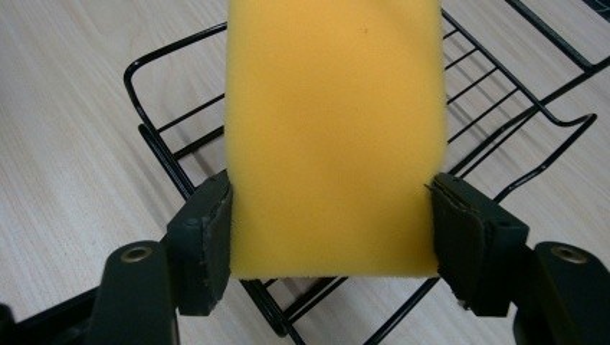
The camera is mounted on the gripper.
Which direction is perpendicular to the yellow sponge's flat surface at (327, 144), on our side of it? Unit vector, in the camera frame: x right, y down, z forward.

x=-0.01, y=-0.05, z=-1.00

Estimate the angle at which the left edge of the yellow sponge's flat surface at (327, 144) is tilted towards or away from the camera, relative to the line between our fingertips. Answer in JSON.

{"direction": "away", "degrees": 1}

